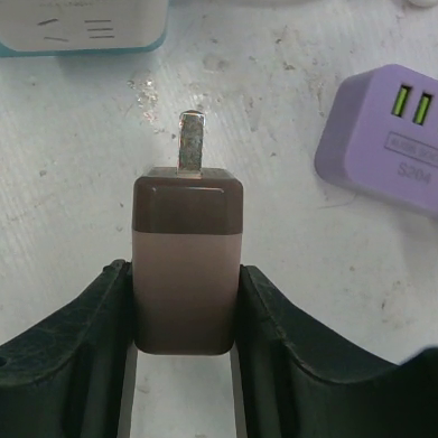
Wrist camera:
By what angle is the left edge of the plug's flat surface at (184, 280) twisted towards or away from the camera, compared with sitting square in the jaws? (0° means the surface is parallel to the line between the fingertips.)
2° towards the camera

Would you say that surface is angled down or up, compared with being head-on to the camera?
down

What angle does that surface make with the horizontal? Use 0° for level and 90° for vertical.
8°

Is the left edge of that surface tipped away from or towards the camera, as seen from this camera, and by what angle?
1° towards the camera

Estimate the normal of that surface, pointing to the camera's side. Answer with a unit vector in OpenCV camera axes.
(0.09, 0.23, -0.97)

